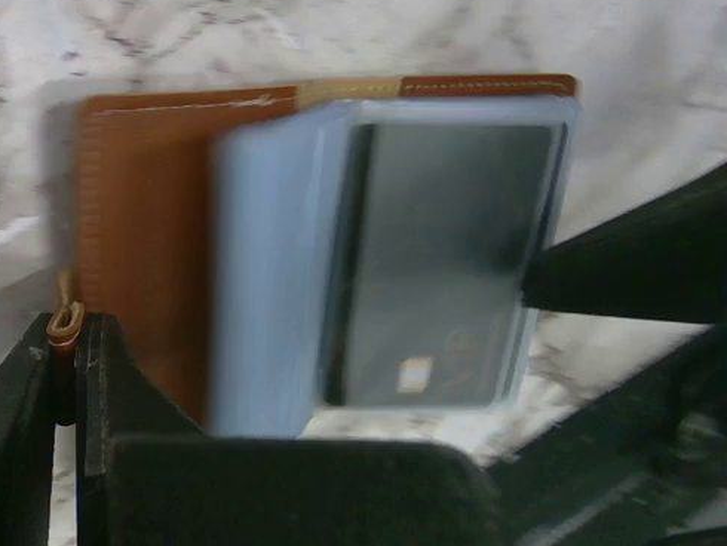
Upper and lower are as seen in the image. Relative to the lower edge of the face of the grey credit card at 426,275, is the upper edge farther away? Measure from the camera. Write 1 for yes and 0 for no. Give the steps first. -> Normal (right, down, forward): x=0.42, y=0.34, z=-0.84
Result: 0
